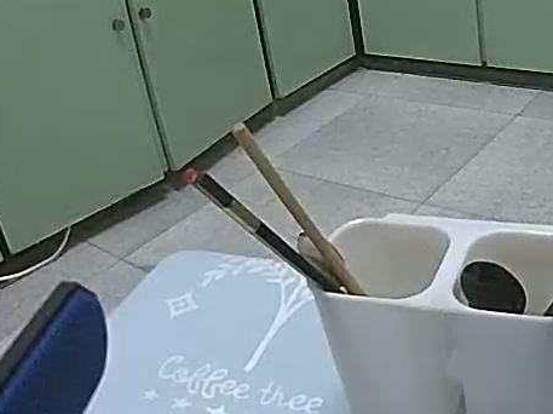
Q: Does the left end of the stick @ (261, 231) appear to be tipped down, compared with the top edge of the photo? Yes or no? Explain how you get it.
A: Ends: left (186, 168); right (337, 292)
Result: no
